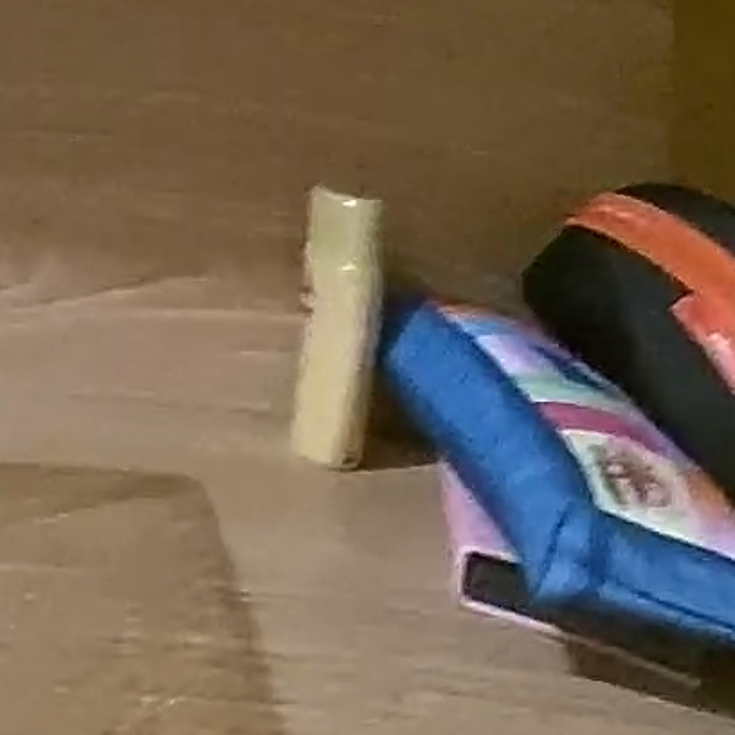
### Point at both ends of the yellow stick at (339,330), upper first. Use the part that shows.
(347,191) and (326,469)

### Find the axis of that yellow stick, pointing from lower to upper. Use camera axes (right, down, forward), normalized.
x=0.16, y=-0.95, z=-0.27

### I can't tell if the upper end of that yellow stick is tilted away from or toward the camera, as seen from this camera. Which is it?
toward

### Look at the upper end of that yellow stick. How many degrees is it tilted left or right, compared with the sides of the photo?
4 degrees right

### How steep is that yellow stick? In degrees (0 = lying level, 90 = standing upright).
88 degrees

